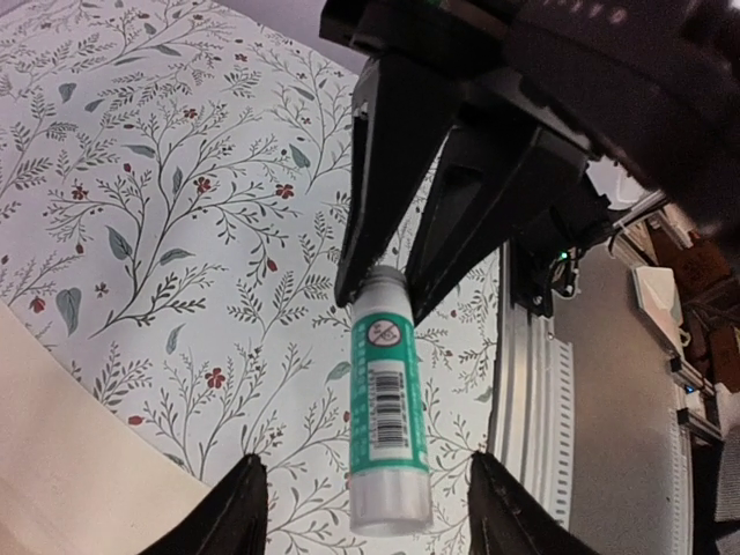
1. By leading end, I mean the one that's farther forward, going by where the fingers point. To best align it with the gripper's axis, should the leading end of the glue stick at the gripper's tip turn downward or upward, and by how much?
Turn it 16 degrees downward.
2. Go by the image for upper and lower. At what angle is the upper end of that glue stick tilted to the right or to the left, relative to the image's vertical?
3 degrees to the left.
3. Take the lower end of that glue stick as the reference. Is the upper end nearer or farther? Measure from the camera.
Farther.
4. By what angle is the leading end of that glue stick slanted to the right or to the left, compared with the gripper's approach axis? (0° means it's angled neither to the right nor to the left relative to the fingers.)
1 degree to the left.
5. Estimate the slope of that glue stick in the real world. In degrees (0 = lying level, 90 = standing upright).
17 degrees.
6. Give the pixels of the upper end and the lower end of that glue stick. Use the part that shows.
378,266 and 392,536
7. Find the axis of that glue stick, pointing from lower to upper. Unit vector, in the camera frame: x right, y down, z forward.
(-0.02, -0.67, 0.75)
